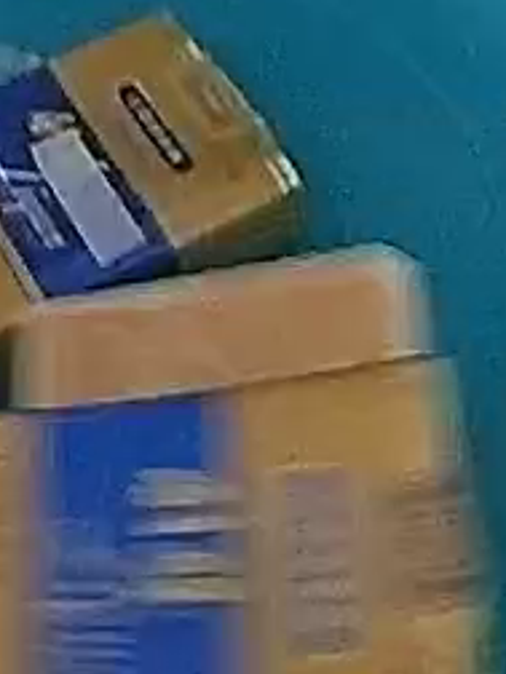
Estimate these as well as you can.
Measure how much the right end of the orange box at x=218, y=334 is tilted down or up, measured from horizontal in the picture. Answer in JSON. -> {"direction": "up", "degrees": 9}
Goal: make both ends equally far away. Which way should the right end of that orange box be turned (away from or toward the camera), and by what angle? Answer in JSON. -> {"turn": "away", "degrees": 1}
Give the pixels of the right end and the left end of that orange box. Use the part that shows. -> x=427, y=295 and x=7, y=364
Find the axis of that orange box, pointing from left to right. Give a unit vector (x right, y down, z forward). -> x=0.99, y=-0.16, z=0.01
